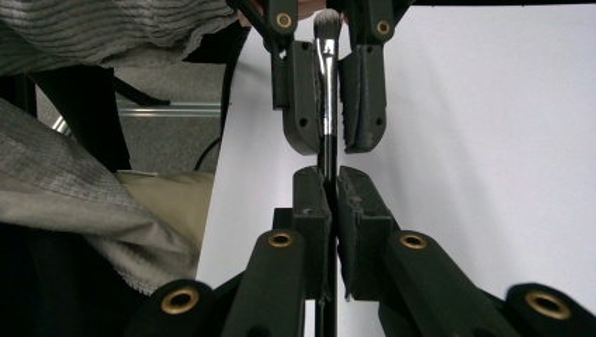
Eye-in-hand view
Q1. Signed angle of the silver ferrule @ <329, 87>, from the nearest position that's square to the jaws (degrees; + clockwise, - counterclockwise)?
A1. -1

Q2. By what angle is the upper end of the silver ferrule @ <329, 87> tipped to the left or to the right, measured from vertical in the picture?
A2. To the left by 2°.

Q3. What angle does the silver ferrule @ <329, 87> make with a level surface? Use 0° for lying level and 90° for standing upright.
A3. 25°.

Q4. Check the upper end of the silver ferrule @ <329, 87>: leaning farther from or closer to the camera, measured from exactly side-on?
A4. Farther from the camera.

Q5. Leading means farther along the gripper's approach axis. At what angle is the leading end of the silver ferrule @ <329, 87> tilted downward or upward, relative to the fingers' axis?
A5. Upward by 60°.

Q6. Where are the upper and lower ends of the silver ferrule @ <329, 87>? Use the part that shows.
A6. <327, 37> and <330, 134>

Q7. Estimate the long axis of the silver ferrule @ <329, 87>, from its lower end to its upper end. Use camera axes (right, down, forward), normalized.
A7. x=-0.01, y=-0.98, z=0.20

